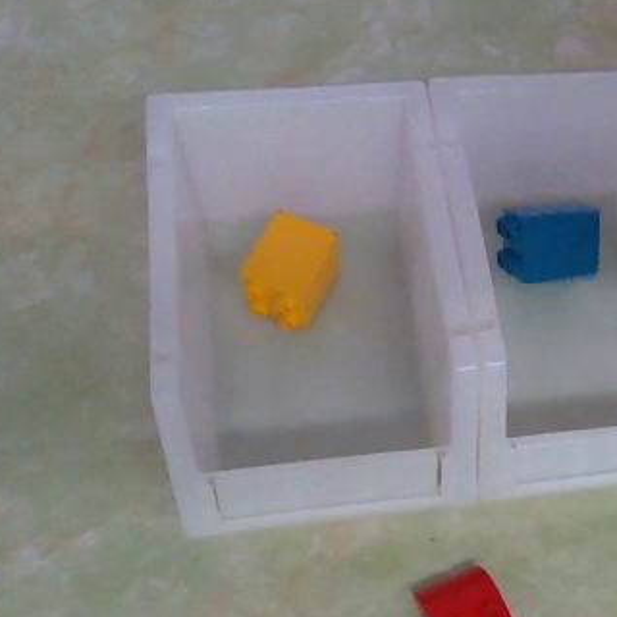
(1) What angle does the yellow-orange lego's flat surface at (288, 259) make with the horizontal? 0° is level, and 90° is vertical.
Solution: 3°
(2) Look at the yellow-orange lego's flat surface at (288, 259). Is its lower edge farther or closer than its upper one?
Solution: Closer
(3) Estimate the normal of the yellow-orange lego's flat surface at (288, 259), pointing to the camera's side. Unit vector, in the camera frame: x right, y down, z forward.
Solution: (-0.06, -0.46, -0.89)
